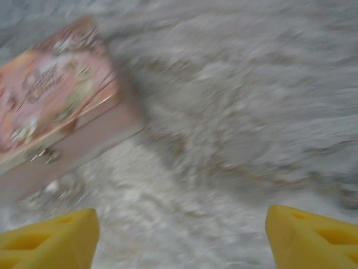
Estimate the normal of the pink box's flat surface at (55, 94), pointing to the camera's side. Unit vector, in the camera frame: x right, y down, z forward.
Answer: x=-0.29, y=-0.40, z=-0.87
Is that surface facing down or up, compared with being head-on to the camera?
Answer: Up
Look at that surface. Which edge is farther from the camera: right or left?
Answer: The left edge
